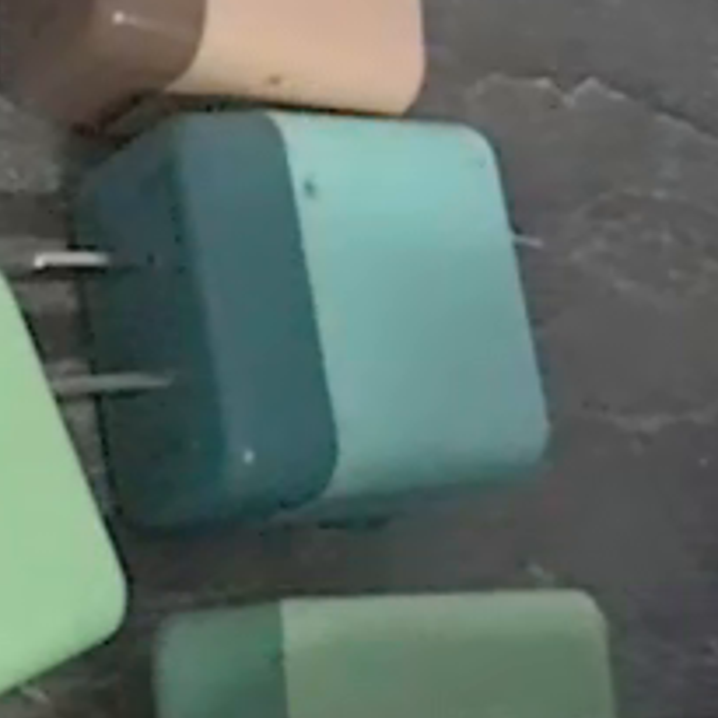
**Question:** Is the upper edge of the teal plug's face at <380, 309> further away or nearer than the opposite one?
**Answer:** further away

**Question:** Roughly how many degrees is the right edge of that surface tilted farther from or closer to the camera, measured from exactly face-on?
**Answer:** farther by 41°

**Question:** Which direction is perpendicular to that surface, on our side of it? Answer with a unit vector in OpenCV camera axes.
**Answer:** (0.63, -0.26, -0.73)

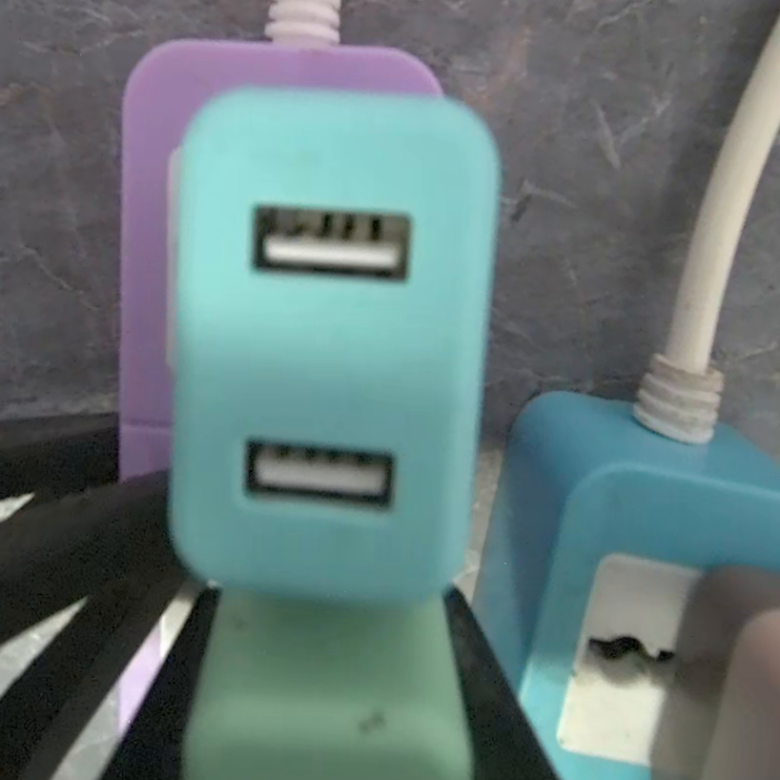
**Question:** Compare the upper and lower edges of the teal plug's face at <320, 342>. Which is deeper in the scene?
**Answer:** lower

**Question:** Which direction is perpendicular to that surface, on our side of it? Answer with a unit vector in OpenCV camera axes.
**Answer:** (0.01, 0.31, -0.95)

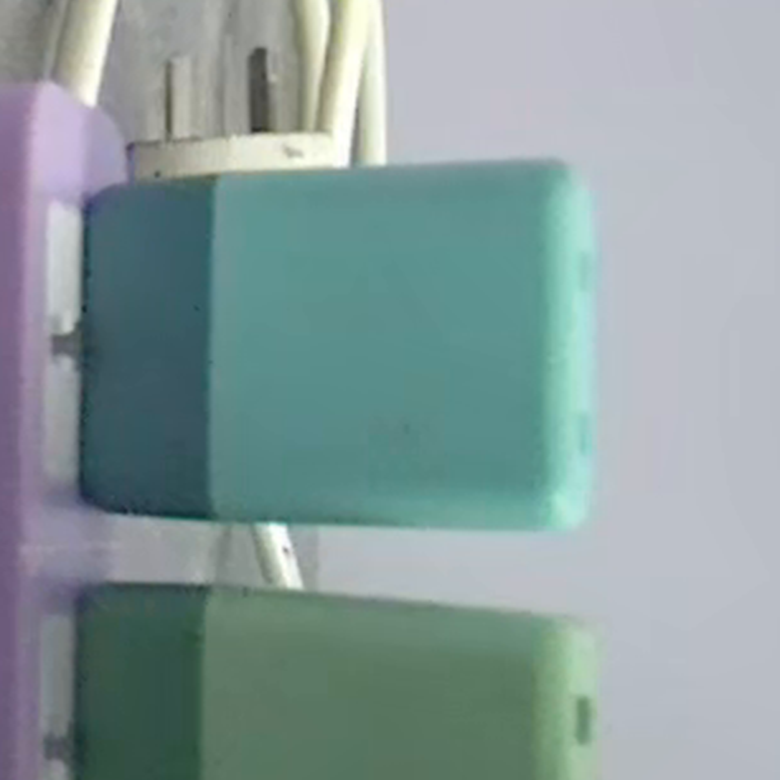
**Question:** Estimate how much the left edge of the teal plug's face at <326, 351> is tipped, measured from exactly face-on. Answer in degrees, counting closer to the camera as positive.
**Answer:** -7

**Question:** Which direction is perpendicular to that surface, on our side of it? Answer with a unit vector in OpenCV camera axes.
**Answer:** (-0.10, -0.02, -0.99)

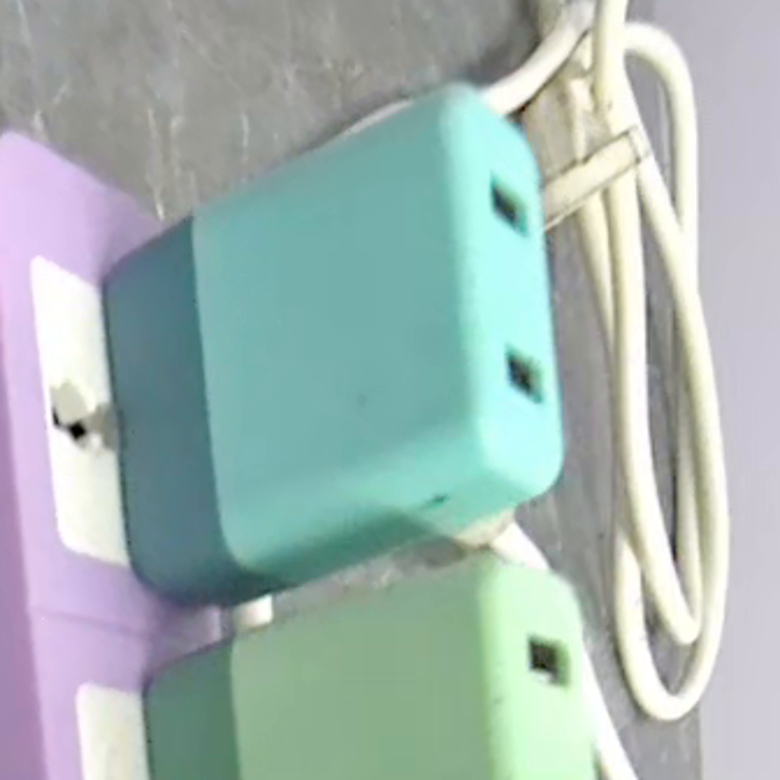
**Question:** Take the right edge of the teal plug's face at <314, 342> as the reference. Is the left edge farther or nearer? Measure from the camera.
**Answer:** farther

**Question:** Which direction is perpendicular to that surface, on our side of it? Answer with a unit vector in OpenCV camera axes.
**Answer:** (-0.39, -0.22, -0.90)

